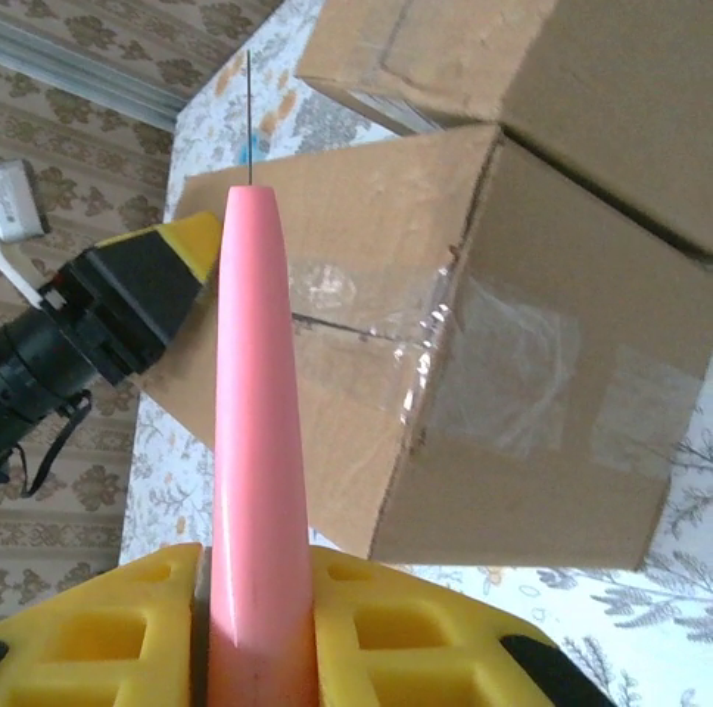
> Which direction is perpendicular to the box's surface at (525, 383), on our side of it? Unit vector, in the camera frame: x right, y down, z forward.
x=0.60, y=0.20, z=-0.77
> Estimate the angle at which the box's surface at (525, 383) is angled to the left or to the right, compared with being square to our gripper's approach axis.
27 degrees to the right
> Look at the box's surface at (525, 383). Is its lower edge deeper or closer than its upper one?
Deeper
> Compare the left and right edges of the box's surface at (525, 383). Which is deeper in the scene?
The right edge
